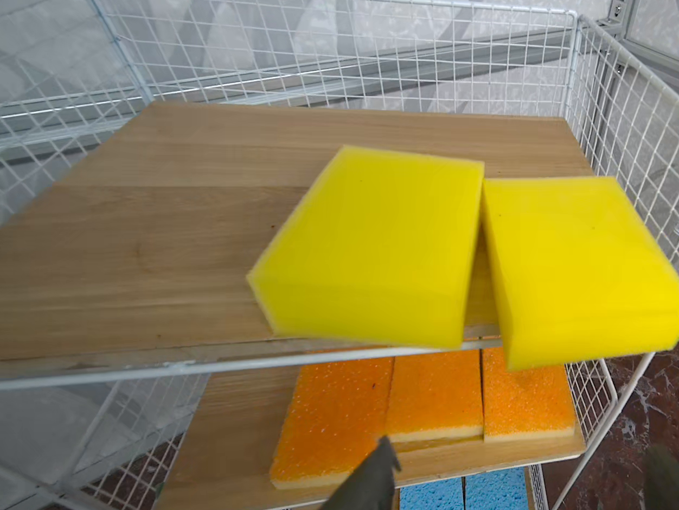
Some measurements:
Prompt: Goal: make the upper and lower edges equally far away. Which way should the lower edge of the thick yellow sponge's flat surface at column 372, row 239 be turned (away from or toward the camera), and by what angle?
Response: Turn it away from the camera by 48°

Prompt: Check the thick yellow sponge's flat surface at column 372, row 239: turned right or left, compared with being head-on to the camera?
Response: Left

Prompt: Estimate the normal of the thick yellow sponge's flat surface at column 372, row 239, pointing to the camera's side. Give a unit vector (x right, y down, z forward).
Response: (-0.22, -0.71, -0.67)

